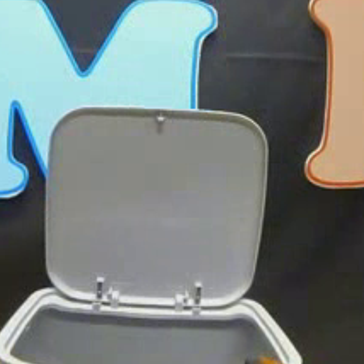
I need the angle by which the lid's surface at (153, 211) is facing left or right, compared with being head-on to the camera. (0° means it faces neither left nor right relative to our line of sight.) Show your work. Normal (right, down, forward): [0.05, 0.20, -0.98]
Result: 0 degrees
